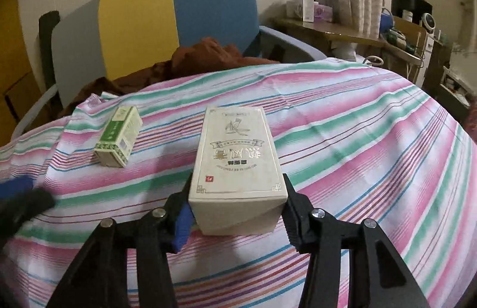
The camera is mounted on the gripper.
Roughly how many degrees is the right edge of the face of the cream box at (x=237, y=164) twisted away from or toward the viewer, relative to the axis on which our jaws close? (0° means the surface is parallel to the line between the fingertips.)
3 degrees away
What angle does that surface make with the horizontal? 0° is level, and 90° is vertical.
6 degrees
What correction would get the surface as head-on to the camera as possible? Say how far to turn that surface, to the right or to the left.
turn it 4 degrees left
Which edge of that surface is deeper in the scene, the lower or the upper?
upper
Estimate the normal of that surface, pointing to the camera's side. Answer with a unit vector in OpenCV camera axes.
x=0.05, y=-0.68, z=-0.73
